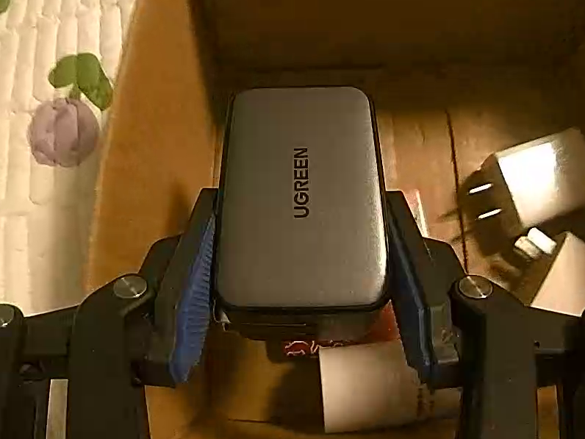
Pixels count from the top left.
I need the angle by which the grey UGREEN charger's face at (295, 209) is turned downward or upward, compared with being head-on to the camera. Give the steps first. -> Normal (right, down, forward): (-0.05, -0.36, -0.93)
Result: Up by 22°.
